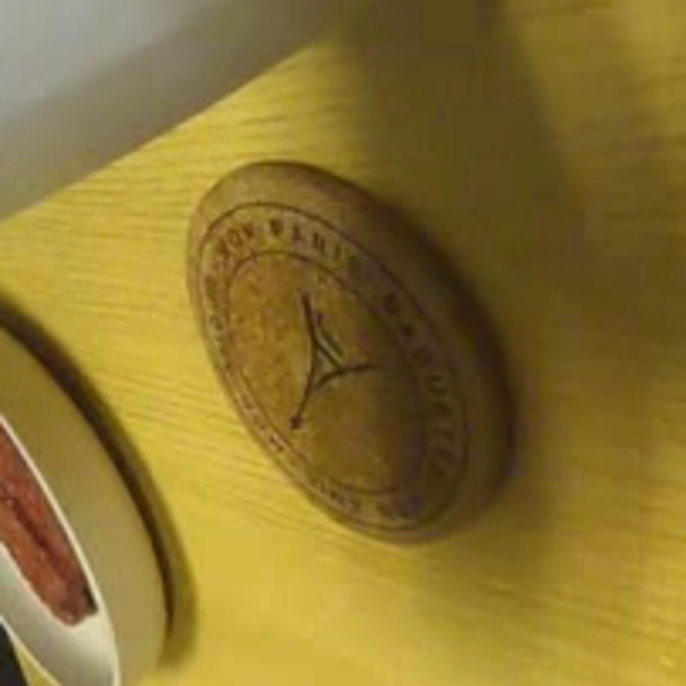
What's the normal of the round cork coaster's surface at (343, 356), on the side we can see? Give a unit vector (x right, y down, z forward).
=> x=-0.69, y=0.48, z=-0.54
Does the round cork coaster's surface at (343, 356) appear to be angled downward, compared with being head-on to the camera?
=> Yes.
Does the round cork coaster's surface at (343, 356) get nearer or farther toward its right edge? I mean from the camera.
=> Nearer.
